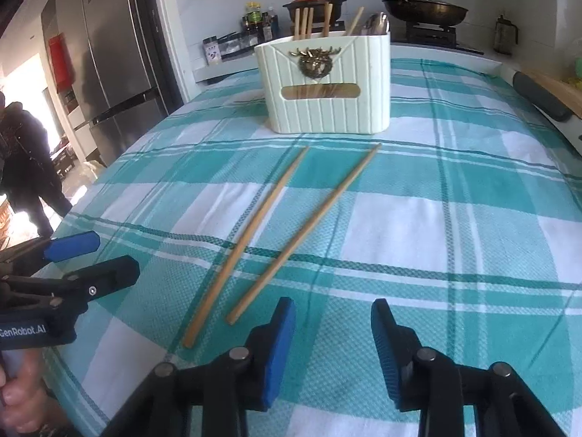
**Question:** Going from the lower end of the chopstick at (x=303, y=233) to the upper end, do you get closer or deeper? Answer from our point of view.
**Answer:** Deeper.

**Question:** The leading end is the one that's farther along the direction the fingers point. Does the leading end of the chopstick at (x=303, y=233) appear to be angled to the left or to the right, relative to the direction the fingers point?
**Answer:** To the right.

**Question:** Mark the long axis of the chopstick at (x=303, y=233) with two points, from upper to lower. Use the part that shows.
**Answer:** (x=380, y=144) and (x=228, y=323)

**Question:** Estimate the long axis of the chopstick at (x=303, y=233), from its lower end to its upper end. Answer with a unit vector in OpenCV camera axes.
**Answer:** (0.59, -0.64, 0.49)

